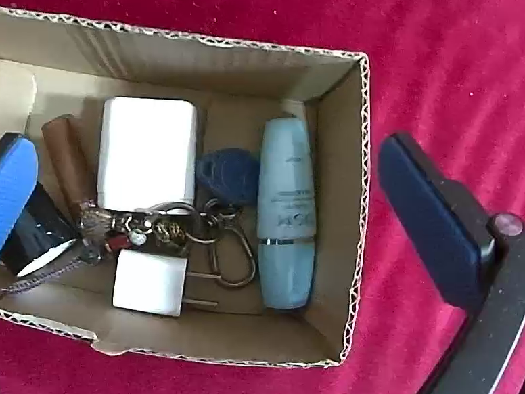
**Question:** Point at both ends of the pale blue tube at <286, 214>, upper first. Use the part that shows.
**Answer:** <282, 117> and <287, 309>

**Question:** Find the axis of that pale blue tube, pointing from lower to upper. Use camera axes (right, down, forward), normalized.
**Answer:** [-0.03, -1.00, 0.06]

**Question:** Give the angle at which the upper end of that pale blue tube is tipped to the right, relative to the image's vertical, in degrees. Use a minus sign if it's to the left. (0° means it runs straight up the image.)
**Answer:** -2

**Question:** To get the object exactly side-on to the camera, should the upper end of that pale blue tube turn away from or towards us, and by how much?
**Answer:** Turn it 1 degree towards us.

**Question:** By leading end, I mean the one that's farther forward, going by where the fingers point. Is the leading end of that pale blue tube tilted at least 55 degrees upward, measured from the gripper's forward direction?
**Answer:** No.

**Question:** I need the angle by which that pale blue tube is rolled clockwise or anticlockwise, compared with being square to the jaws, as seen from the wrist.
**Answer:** 0 degrees.

